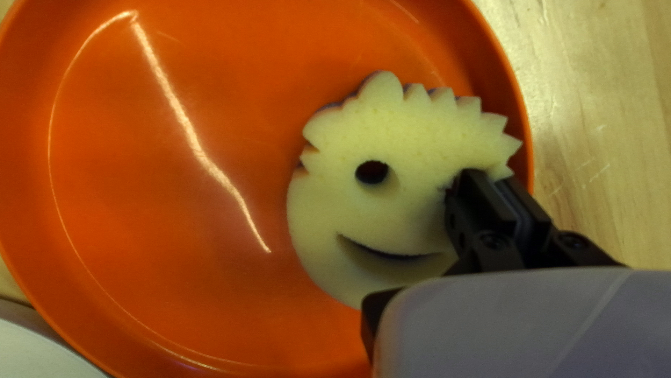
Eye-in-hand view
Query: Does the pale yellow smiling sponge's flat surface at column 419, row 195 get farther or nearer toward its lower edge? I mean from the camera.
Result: Farther.
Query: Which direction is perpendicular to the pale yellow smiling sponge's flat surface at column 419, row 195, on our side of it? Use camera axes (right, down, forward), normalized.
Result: [-0.10, 0.38, -0.92]
